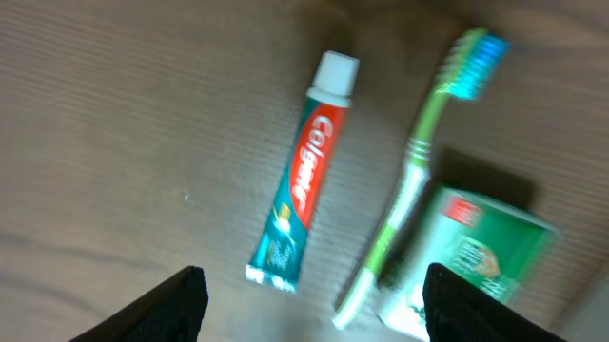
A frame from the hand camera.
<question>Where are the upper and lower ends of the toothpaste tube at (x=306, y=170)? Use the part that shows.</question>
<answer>(x=343, y=55) and (x=269, y=286)</answer>
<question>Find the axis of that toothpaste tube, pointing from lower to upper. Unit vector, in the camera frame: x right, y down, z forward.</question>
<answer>[0.28, -0.88, -0.38]</answer>
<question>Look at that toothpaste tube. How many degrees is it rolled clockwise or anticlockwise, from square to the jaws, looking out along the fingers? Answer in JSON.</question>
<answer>{"direction": "clockwise", "degrees": 16}</answer>
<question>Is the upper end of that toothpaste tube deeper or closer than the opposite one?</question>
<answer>closer</answer>
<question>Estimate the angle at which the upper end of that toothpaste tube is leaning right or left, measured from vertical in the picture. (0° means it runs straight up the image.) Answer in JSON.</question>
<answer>{"direction": "right", "degrees": 18}</answer>
